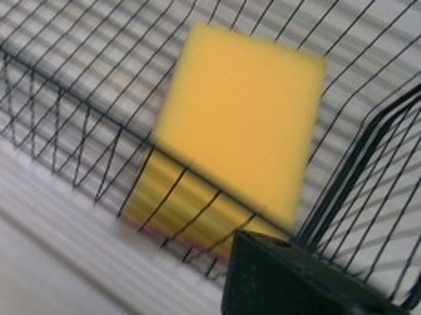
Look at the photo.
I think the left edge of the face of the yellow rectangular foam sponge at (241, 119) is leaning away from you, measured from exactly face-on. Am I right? No
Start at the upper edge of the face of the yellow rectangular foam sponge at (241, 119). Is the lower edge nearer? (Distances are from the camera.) Yes
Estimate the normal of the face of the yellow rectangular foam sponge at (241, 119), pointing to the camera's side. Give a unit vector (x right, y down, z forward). (0.35, -0.47, -0.81)
